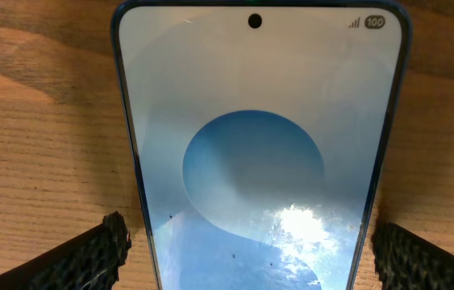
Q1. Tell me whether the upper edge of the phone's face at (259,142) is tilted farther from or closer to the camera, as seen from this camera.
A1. closer

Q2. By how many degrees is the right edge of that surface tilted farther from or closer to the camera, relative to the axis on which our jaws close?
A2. closer by 2 degrees

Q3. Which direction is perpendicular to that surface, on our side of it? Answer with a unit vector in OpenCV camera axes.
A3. x=-0.13, y=0.40, z=-0.91

